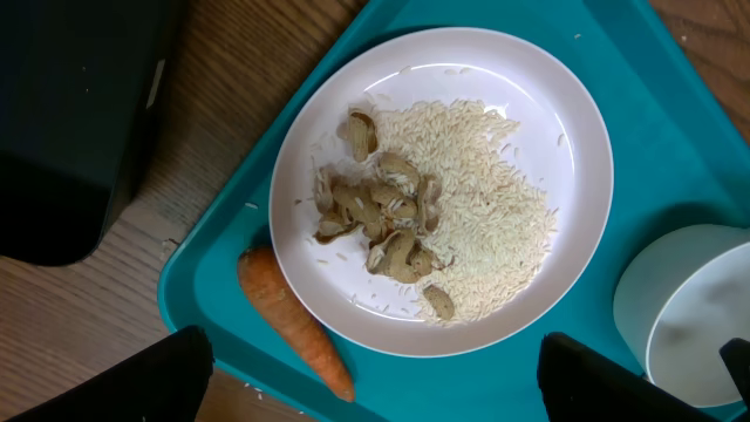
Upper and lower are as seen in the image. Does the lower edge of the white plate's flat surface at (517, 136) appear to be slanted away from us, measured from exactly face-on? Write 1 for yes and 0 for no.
1
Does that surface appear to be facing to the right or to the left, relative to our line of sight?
Right.
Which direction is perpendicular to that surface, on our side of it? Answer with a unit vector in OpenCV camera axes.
(0.10, 0.35, -0.93)
